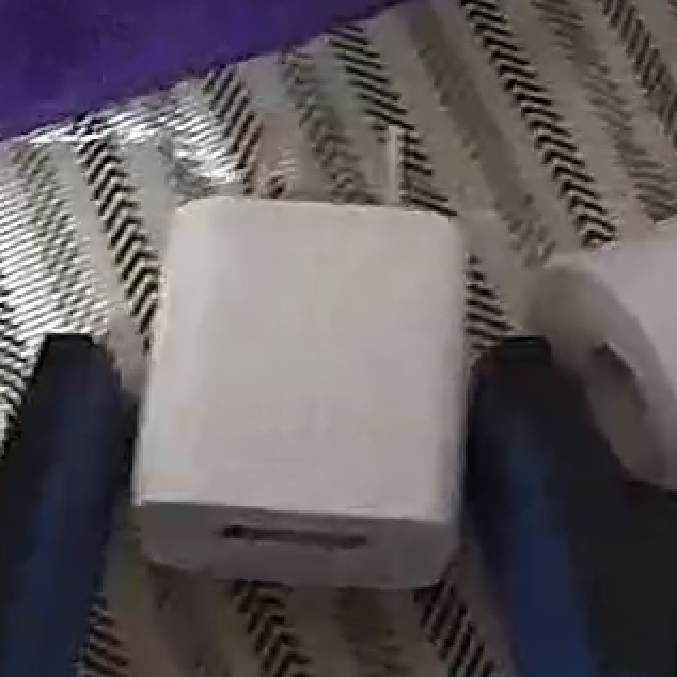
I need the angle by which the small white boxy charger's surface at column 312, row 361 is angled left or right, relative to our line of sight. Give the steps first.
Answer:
Normal (right, down, forward): x=0.04, y=-0.37, z=-0.93
Result: 1 degree right
